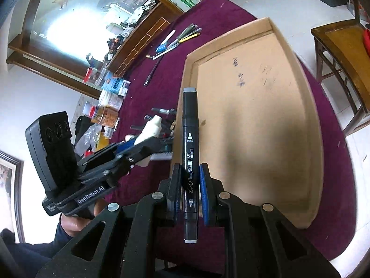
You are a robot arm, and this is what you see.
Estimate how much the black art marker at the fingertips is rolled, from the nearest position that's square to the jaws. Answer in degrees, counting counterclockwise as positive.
1

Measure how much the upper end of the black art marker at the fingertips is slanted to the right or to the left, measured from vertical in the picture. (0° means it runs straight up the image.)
Left by 1 deg.

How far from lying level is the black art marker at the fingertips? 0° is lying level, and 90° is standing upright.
10 deg.

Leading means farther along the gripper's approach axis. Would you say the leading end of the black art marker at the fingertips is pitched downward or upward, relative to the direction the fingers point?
Up.

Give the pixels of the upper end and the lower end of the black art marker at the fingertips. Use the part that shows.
(189,87) and (191,243)

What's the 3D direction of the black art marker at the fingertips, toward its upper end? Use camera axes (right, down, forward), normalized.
(-0.01, -0.99, 0.11)

